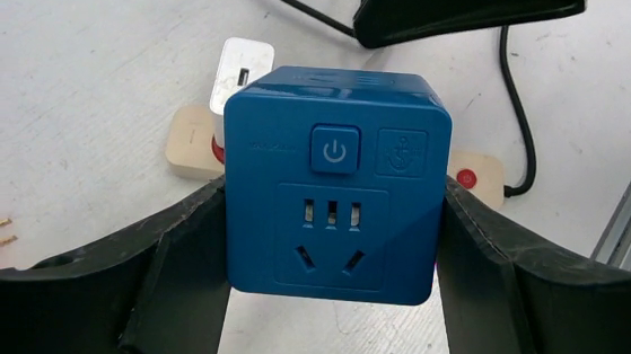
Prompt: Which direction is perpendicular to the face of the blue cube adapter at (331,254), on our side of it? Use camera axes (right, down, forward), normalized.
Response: (-0.14, 0.34, -0.93)

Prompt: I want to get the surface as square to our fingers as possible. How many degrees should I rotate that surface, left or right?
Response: turn it right by 4 degrees

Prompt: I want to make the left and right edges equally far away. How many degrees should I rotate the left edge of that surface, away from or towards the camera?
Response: turn it towards the camera by 7 degrees

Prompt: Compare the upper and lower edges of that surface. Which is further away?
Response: the lower edge

